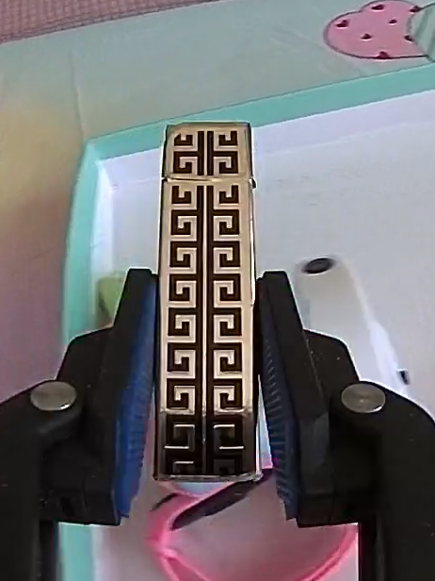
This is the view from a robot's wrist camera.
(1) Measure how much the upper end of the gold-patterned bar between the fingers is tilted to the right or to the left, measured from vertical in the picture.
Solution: 1 degree left
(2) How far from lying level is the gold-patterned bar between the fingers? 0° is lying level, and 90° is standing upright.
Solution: 10 degrees
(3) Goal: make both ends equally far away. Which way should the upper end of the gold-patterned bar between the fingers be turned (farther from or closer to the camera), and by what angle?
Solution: Turn it 20 degrees closer to the camera
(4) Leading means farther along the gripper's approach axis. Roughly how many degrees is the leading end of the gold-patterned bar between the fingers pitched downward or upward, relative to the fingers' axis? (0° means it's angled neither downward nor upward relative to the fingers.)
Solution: 41 degrees up
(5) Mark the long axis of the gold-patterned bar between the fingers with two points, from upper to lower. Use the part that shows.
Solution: 203,123 and 209,481
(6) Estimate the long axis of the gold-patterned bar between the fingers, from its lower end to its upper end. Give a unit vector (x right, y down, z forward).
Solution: [-0.03, -0.94, 0.33]
